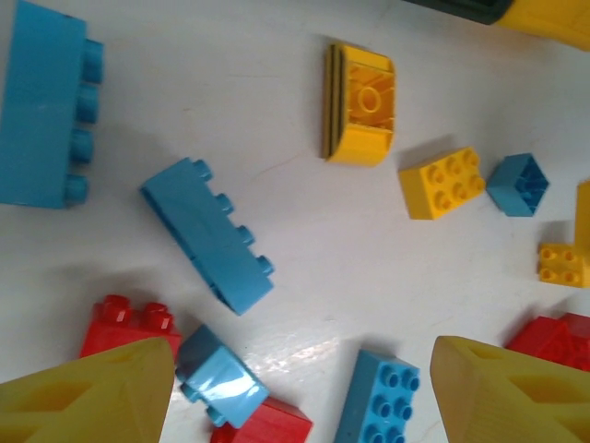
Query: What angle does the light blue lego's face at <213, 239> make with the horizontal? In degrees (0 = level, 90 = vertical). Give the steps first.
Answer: Normal (right, down, forward): [0.44, 0.04, -0.90]
Up: [0.45, 0.02, -0.89]
Result: 2°
